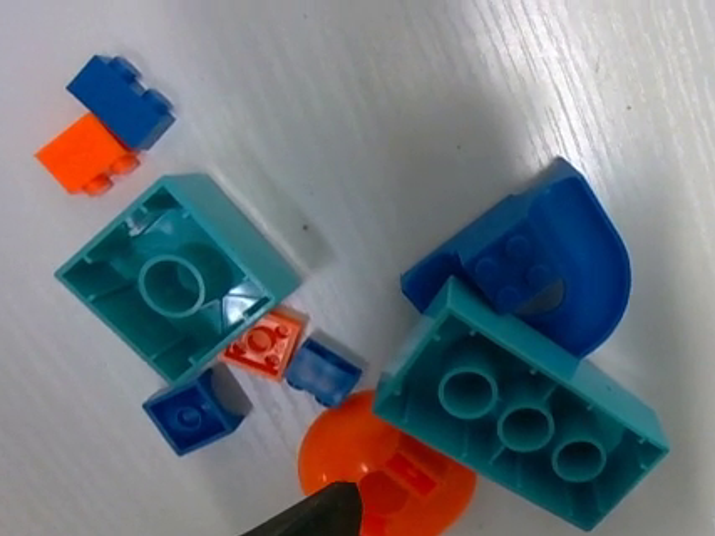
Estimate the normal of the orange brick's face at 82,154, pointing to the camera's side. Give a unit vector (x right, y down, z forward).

[-0.17, 0.15, -0.97]

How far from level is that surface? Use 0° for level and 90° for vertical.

1 deg.

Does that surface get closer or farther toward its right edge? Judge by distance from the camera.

Closer.

